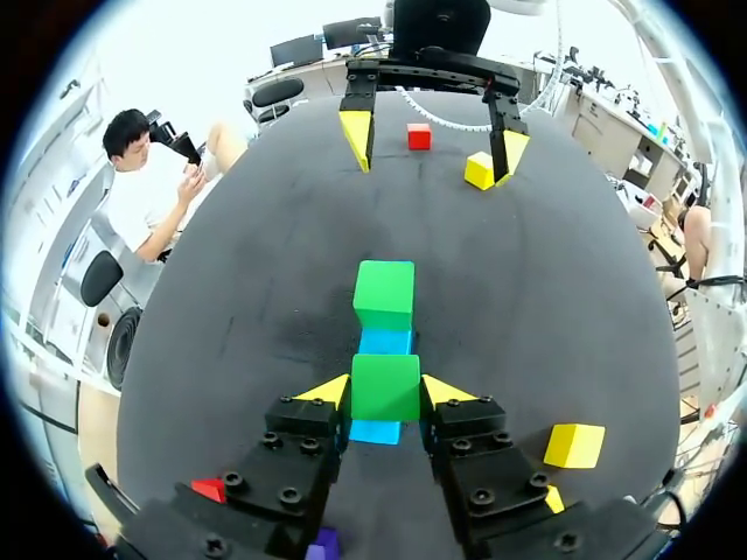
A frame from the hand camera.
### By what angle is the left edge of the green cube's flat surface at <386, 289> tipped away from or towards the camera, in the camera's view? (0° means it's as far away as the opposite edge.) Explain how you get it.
Normal (right, down, forward): [-0.12, -0.54, -0.83]
Result: 5° away from the camera

